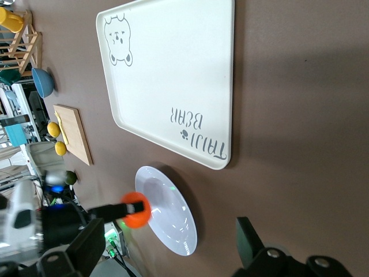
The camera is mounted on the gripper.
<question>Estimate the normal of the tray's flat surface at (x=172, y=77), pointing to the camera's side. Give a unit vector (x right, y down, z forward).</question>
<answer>(-0.73, 0.30, -0.61)</answer>
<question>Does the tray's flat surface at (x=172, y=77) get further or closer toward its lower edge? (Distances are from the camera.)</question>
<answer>Further</answer>
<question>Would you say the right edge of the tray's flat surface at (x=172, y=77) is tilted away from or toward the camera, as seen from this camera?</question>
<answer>Toward</answer>
